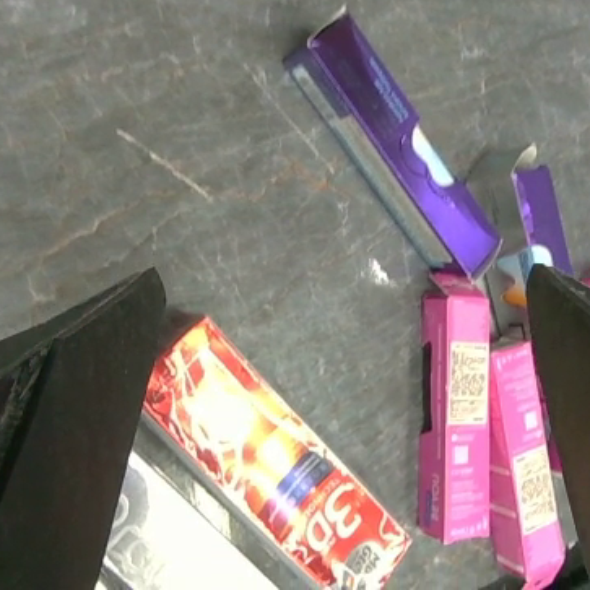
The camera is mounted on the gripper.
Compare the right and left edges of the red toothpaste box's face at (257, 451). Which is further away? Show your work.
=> Normal (right, down, forward): [0.45, 0.04, -0.89]
Result: right
